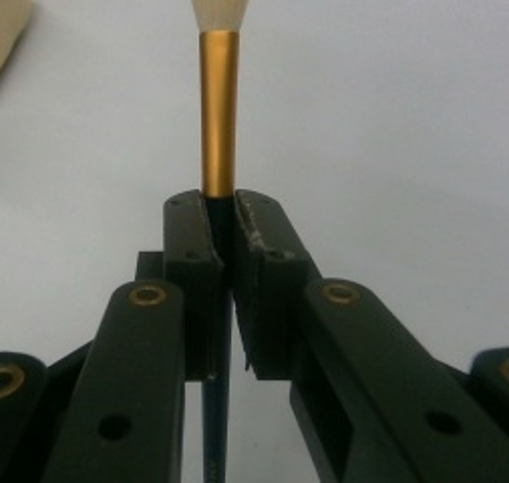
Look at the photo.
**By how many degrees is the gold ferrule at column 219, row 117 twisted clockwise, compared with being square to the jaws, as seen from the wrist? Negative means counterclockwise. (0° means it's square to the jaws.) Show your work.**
Ends: lower column 216, row 196; upper column 222, row 31
Axis, upper to lower (right, down, forward): x=-0.06, y=0.95, z=0.31
Fingers: x=-0.15, y=-0.31, z=0.94
Result: 1

